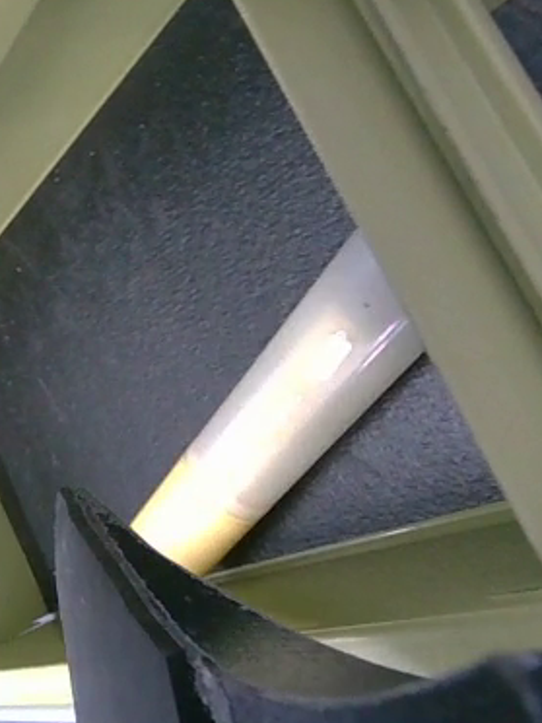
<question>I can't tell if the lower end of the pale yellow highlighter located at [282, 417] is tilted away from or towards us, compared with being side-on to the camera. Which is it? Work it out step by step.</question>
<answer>Ends: lower [163, 554]; upper [412, 266]
Axis, upper to lower (right, down, forward): x=-0.48, y=0.65, z=0.59
Result: away from us</answer>
